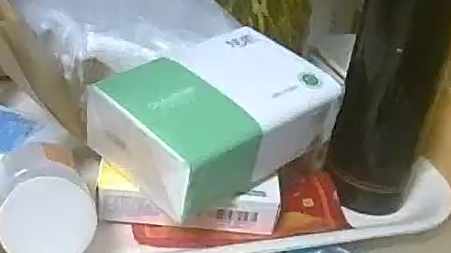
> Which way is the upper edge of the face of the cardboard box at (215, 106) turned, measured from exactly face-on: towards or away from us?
Away
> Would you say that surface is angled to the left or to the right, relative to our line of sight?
Right
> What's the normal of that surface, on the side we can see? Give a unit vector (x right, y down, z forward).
[0.16, -0.76, -0.63]
